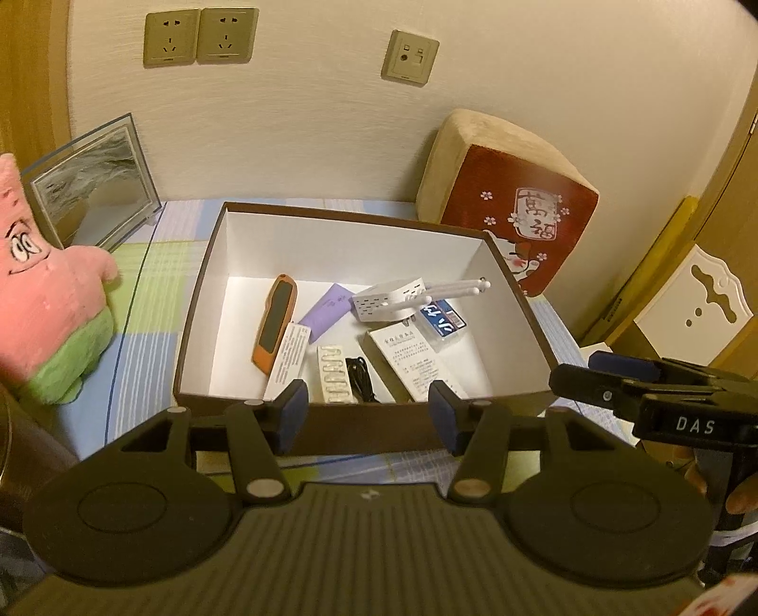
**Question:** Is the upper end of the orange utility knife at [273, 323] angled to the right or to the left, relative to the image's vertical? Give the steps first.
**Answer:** Ends: upper [288, 275]; lower [260, 372]
Result: right

